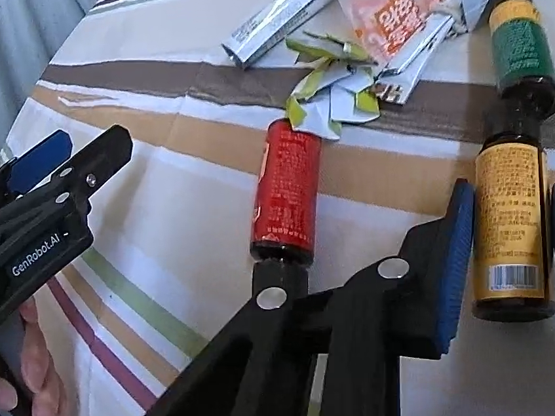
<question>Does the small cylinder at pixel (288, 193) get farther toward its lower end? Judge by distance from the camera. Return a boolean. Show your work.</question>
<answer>Ends: lower (283, 264); upper (297, 122)
Axis, upper to lower (right, down, forward): (-0.13, 0.91, -0.40)
Result: False</answer>
